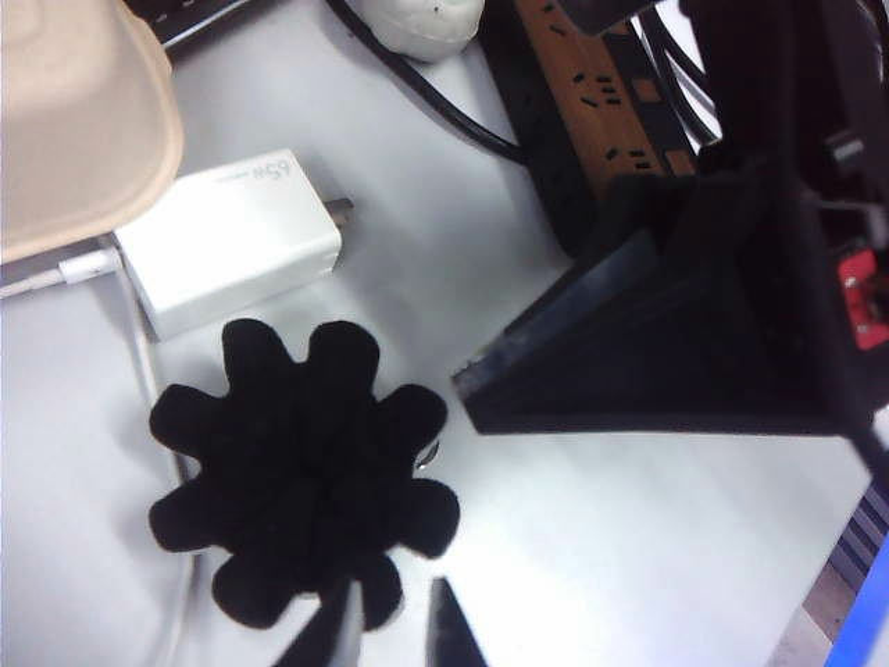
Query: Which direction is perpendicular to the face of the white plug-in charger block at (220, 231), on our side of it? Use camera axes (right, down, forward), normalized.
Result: [0.36, -0.32, -0.88]
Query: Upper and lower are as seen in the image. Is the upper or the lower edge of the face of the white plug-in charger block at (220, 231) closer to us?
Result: The lower edge
